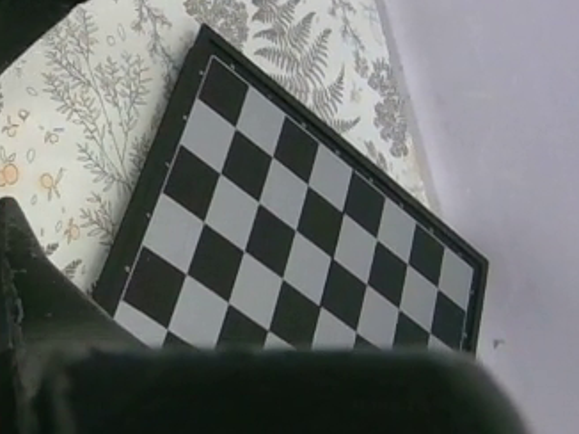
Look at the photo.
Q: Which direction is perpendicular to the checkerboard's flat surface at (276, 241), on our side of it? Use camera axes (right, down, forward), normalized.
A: x=0.74, y=-0.14, z=-0.66
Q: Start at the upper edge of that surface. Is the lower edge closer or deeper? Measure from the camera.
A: closer
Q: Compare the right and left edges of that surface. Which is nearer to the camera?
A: left
